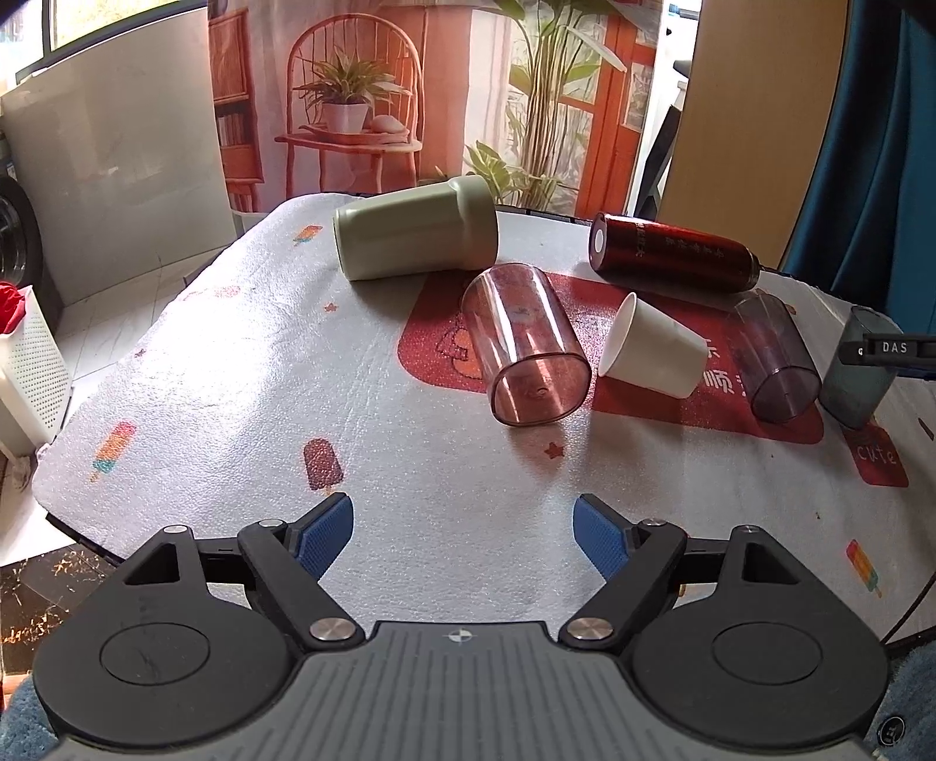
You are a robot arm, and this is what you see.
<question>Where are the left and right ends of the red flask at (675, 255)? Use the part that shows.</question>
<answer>(589, 239) and (759, 275)</answer>
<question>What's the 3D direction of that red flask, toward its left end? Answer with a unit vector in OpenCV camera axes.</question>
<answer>x=-1.00, y=-0.07, z=-0.04</answer>
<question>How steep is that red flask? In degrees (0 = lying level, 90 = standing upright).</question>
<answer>0 degrees.</answer>
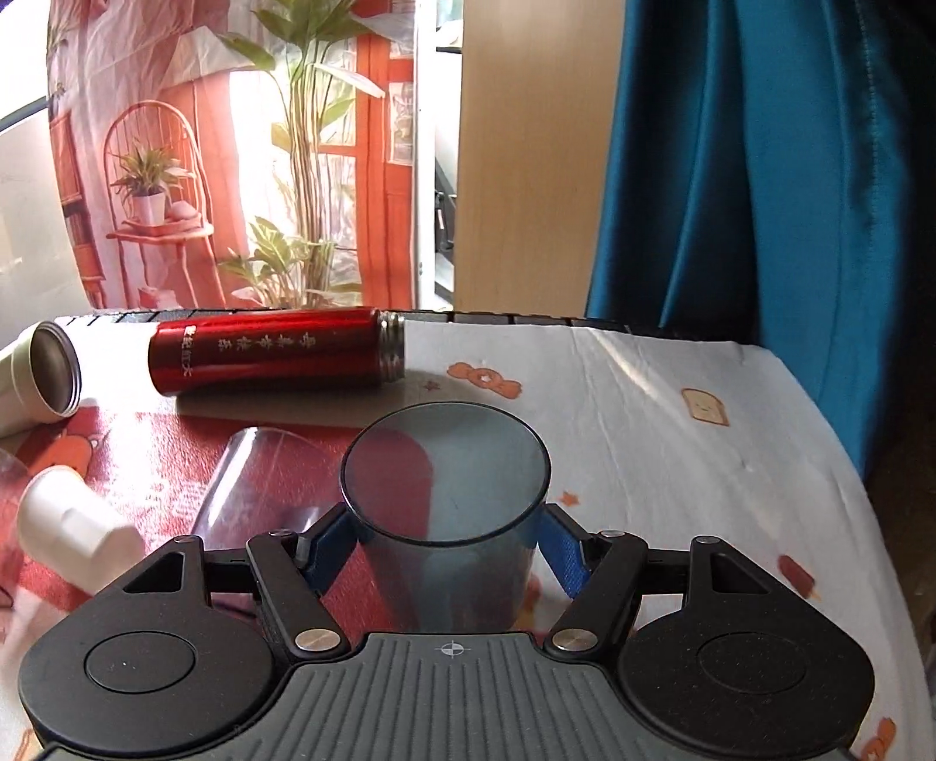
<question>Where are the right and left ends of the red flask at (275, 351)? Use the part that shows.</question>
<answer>(404, 344) and (148, 363)</answer>
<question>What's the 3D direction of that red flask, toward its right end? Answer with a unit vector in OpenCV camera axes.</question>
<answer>x=0.99, y=-0.04, z=0.15</answer>
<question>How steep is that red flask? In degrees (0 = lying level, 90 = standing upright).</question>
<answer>1 degree.</answer>
